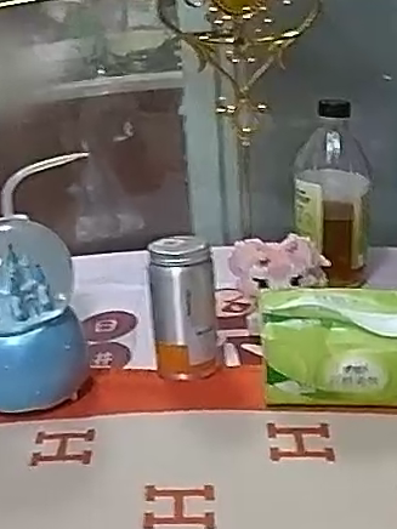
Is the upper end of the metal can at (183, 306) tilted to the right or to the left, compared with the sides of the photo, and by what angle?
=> Left by 4 degrees
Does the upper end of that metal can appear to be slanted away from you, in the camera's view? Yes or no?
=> No
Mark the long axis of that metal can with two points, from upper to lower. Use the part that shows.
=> (178, 235) and (188, 378)
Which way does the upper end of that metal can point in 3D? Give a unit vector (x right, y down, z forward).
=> [-0.06, -0.97, -0.25]
